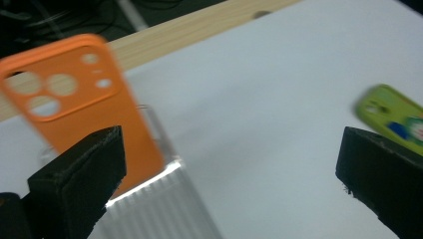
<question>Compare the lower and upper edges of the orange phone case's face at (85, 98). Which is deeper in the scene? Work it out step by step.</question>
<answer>Normal (right, down, forward): [0.48, 0.48, -0.74]
Result: the lower edge</answer>
